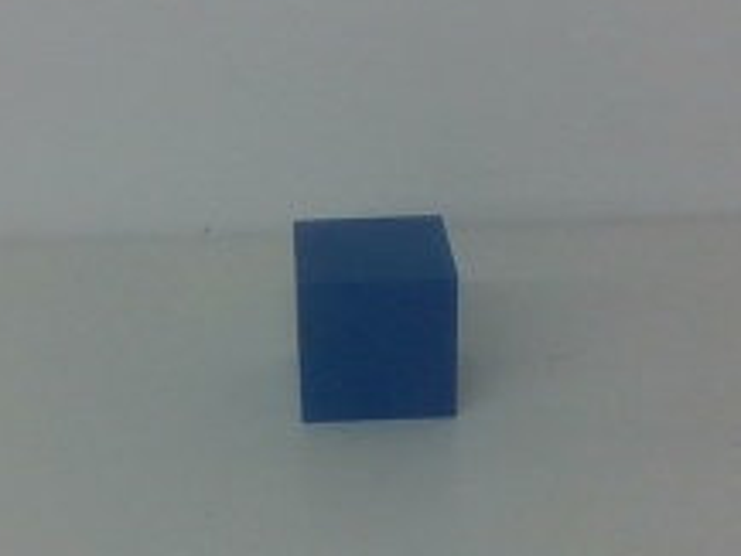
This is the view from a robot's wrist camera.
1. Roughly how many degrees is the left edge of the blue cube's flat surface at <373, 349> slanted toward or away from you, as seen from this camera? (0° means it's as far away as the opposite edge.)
Toward by 2 deg
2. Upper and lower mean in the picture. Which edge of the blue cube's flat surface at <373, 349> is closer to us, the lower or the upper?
Upper
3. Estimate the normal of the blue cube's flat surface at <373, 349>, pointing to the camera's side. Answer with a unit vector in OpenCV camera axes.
[0.03, 0.50, -0.87]
